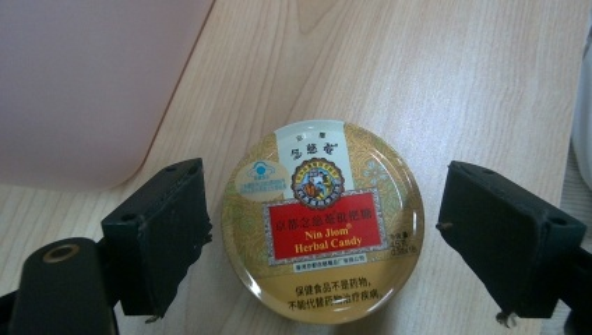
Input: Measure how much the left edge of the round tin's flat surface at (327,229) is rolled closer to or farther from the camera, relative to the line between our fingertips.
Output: farther by 1°
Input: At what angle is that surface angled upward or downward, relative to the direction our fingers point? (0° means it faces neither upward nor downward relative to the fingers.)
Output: up by 29°
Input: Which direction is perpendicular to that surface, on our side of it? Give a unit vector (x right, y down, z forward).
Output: [-0.01, -0.20, -0.98]
